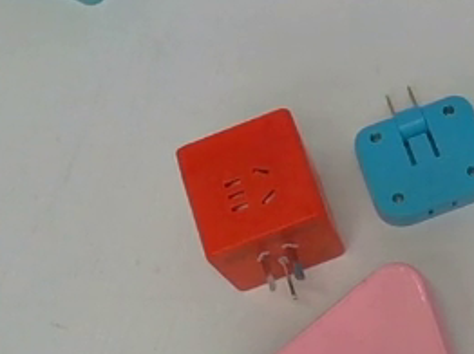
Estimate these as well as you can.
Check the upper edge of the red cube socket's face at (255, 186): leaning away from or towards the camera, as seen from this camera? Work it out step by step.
Normal (right, down, forward): (-0.25, -0.40, -0.88)
Result: Away
